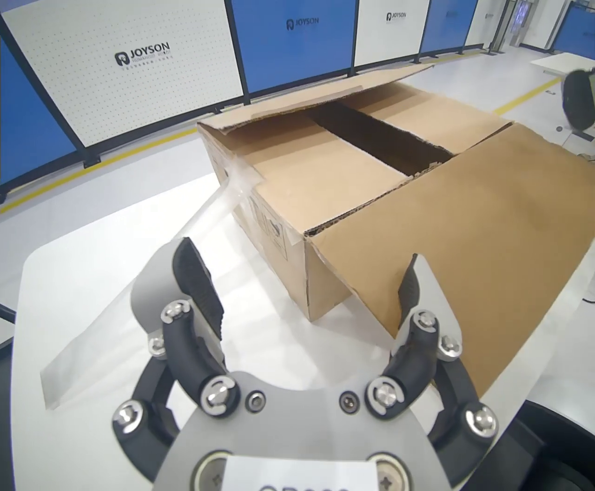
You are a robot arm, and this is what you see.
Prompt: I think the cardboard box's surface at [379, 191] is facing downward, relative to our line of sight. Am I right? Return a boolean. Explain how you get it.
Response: Normal (right, down, forward): [-0.07, -0.62, -0.78]
Result: False

